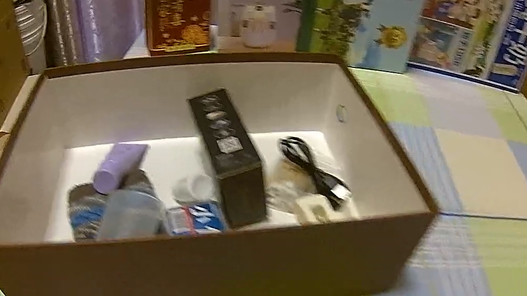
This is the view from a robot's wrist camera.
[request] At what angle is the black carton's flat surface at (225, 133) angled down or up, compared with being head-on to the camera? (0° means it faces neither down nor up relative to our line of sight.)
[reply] 49 deg up.
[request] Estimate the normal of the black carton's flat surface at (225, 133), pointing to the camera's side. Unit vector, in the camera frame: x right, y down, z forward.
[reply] (-0.04, -0.73, -0.68)
